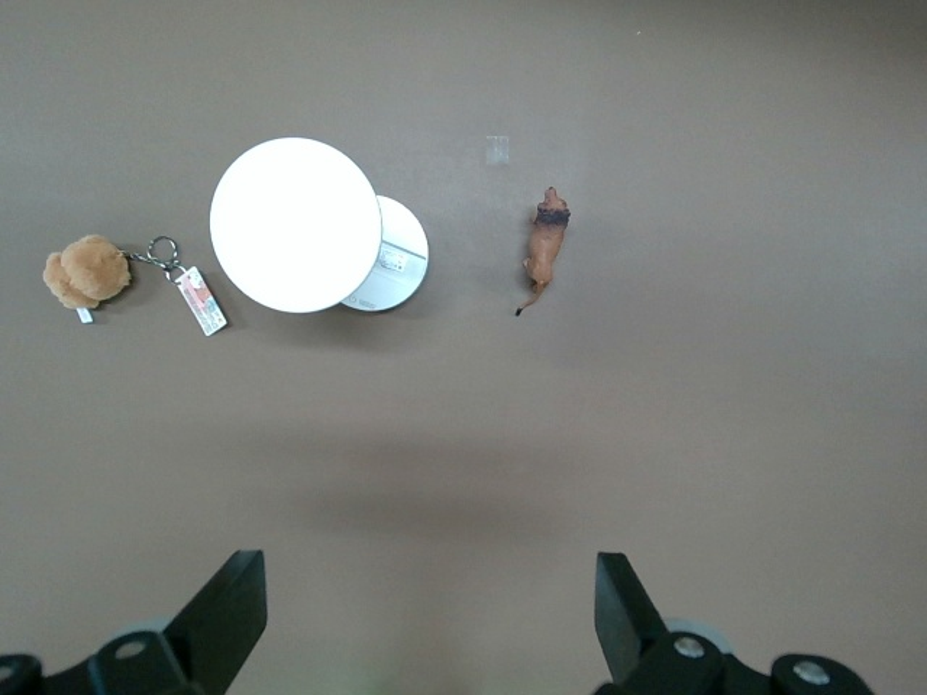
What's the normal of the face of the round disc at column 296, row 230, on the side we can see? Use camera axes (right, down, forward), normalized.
[0.02, 0.10, -0.99]

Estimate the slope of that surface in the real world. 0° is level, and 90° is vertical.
1°

